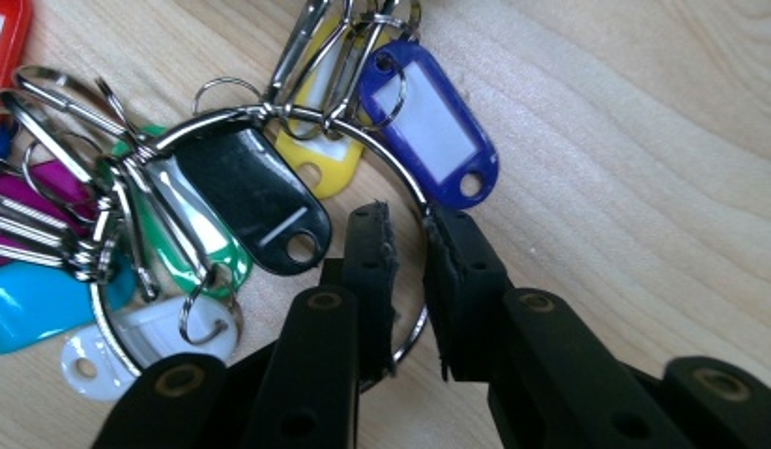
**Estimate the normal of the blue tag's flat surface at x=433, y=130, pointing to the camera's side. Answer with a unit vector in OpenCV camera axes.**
[0.18, 0.24, -0.95]

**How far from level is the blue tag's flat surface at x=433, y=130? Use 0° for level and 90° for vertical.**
8 degrees.

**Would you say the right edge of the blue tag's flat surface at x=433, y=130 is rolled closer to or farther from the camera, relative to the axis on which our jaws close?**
Farther.

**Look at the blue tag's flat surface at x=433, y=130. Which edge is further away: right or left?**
Right.

